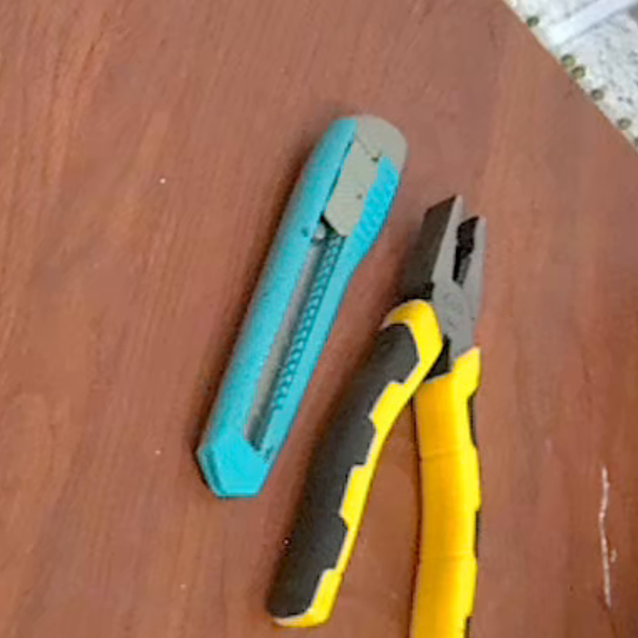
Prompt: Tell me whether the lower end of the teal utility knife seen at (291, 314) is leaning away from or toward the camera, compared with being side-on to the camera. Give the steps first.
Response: Ends: lower (217, 495); upper (371, 116)
Axis, upper to lower (right, down, forward): [-0.26, 0.71, -0.65]
Result: toward the camera

